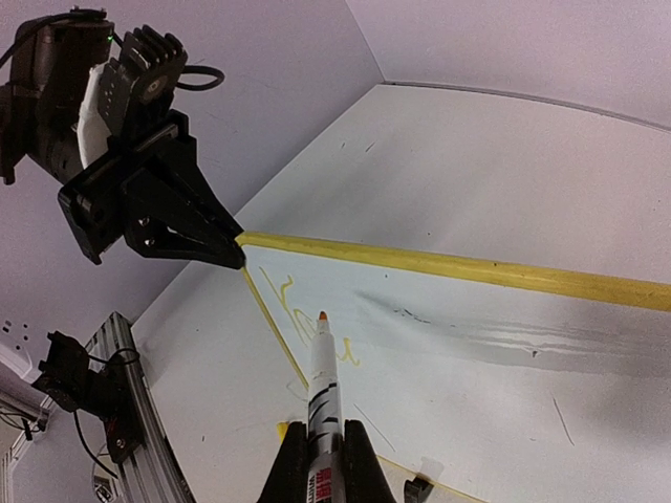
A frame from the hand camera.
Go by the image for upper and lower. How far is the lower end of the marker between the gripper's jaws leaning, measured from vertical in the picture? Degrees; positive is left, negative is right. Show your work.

Ends: lower 327,502; upper 323,311
Result: -1

